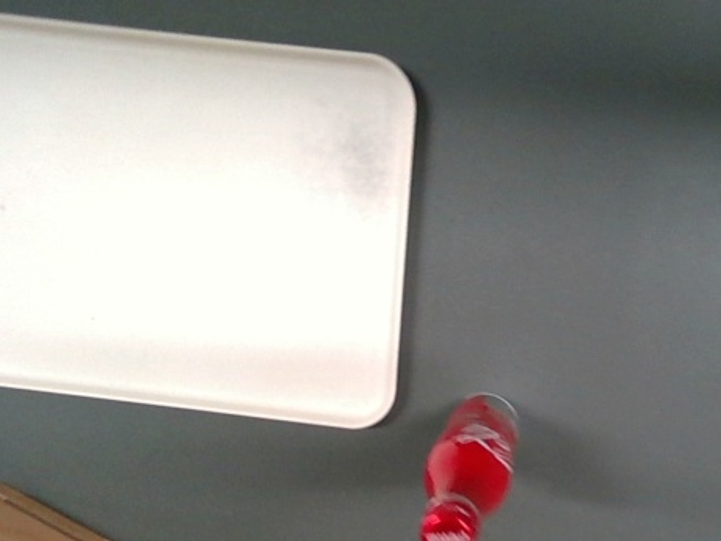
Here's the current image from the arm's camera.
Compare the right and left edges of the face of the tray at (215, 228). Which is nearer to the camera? right
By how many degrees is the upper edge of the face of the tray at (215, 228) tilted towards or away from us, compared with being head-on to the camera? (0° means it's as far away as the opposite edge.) 0°
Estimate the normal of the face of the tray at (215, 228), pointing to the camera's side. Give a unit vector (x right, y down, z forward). x=-0.27, y=0.05, z=-0.96
